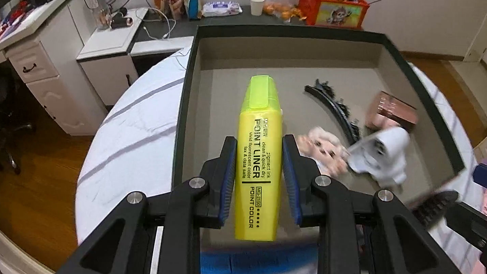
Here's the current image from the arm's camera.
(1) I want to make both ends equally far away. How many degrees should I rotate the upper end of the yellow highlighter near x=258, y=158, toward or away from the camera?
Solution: Turn it 18° toward the camera.
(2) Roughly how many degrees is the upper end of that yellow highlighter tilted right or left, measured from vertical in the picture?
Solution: 3° right.
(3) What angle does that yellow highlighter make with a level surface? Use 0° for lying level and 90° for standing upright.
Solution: 8°.
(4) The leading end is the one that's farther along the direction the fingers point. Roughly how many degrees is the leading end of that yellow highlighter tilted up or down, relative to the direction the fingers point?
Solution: 41° up.
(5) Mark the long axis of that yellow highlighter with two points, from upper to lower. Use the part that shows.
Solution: x=263, y=75 and x=253, y=241
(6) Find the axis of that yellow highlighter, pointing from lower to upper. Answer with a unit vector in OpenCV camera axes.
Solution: [0.09, -0.93, 0.35]
